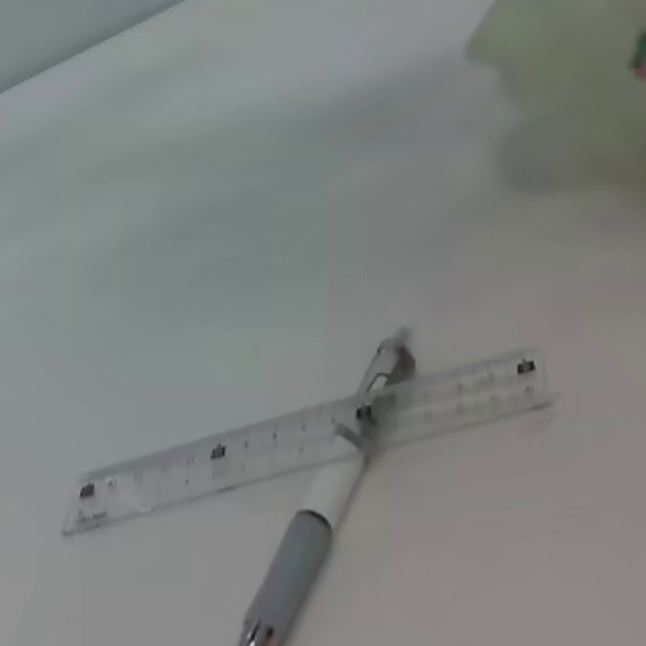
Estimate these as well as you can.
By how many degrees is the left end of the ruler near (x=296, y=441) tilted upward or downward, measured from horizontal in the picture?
down by 16°
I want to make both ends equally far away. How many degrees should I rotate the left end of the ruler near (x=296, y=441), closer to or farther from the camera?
turn it closer to the camera by 6°
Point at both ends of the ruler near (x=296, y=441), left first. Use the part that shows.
(x=57, y=508) and (x=547, y=372)
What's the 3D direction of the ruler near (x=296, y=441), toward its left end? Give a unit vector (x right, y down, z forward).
[-0.95, 0.30, 0.05]
